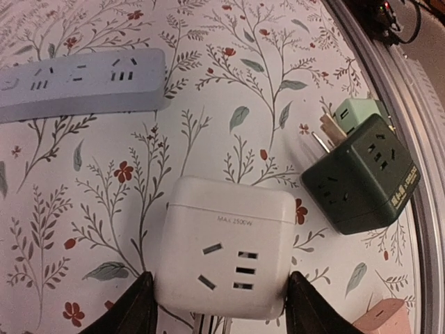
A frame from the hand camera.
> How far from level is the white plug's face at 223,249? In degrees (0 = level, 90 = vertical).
5 degrees
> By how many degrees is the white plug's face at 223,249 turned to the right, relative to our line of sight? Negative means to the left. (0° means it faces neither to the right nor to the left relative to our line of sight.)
4
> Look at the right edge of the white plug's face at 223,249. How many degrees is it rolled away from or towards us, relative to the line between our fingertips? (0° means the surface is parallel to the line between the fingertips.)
away from us by 3 degrees
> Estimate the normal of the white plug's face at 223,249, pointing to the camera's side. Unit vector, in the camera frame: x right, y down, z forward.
[0.06, -0.33, -0.94]
